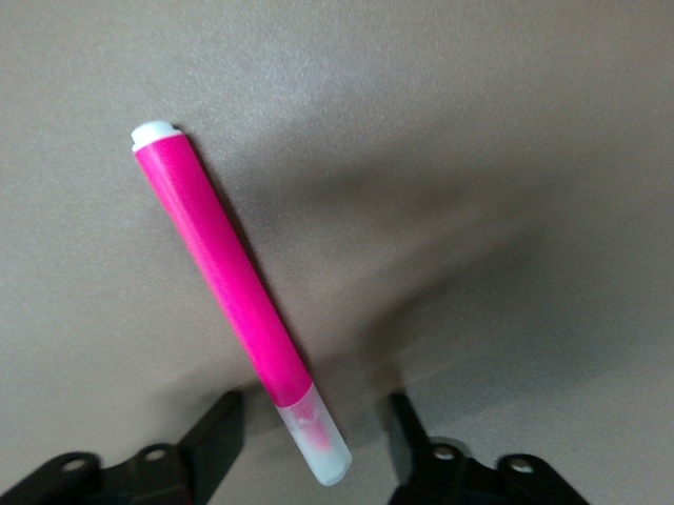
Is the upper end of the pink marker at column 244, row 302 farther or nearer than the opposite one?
Nearer.
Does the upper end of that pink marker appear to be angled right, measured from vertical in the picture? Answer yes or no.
No.
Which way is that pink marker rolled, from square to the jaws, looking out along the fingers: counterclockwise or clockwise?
Counterclockwise.
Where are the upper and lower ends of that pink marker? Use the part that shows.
column 148, row 122 and column 340, row 479
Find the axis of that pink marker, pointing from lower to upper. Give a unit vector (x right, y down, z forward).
(-0.40, -0.88, -0.25)
